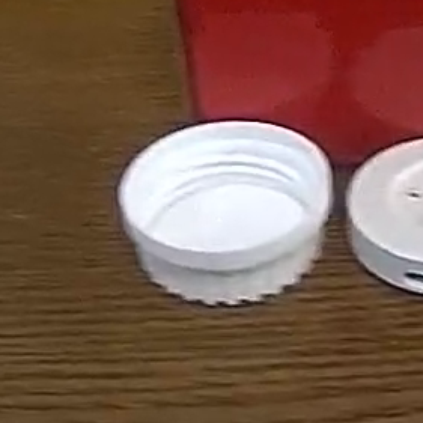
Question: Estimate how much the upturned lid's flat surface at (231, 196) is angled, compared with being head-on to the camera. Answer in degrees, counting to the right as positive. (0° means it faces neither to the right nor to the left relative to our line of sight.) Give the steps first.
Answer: Normal (right, down, forward): x=-0.06, y=-0.73, z=-0.68
Result: -4

